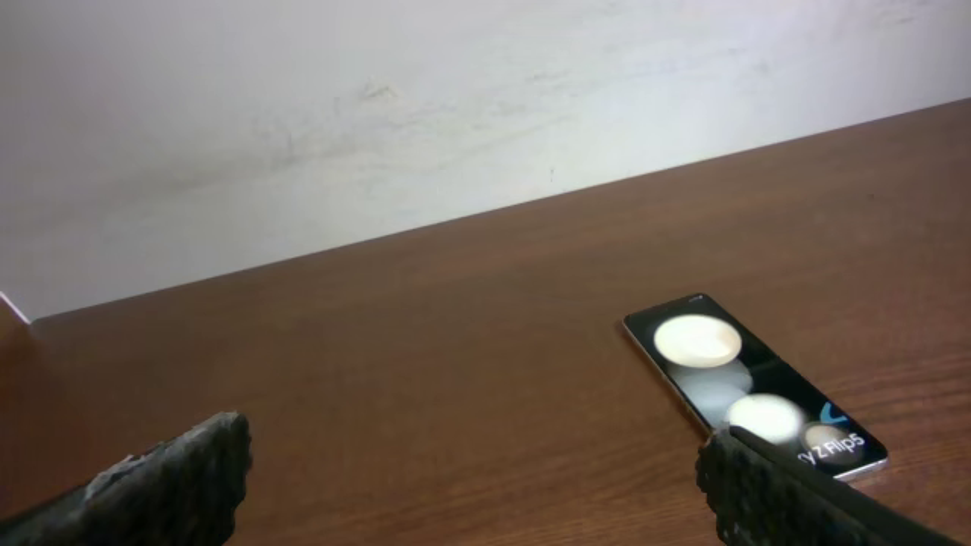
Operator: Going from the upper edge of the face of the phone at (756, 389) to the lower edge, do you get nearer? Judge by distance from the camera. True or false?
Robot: True
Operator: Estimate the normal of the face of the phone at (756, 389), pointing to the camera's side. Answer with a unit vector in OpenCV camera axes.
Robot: x=-0.22, y=-0.84, z=-0.50
